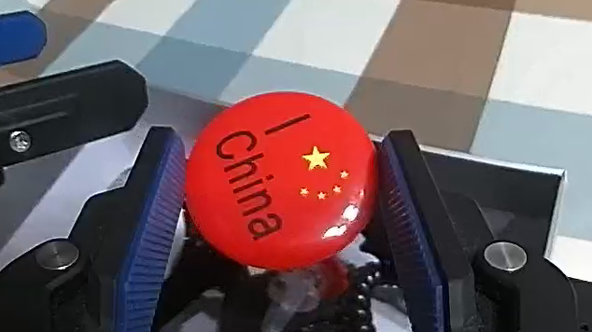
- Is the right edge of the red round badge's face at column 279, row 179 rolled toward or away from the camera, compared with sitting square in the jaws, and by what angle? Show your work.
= Normal (right, down, forward): [-0.08, -0.44, -0.89]
Line between the fingertips: [1.00, 0.00, 0.02]
Result: 6 degrees toward
